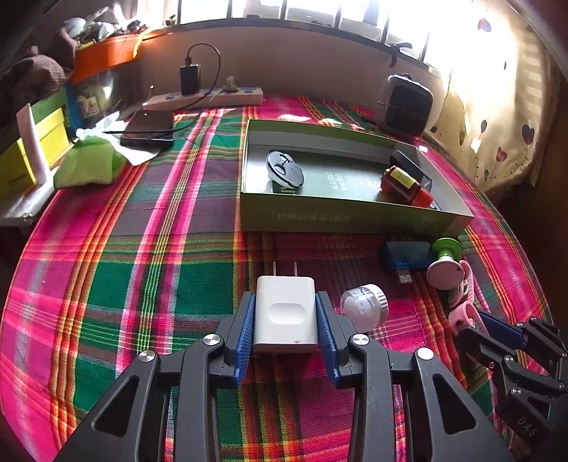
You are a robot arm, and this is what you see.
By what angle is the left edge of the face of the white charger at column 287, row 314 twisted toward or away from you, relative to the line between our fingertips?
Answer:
3 degrees toward
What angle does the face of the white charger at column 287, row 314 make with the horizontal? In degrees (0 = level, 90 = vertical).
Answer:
3 degrees
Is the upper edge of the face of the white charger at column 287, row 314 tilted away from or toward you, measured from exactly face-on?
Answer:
away
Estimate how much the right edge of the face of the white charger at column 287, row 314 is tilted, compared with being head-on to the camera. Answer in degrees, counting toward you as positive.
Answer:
-5
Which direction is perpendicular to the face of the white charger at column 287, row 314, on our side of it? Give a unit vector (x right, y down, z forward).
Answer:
(0.07, -0.66, -0.74)
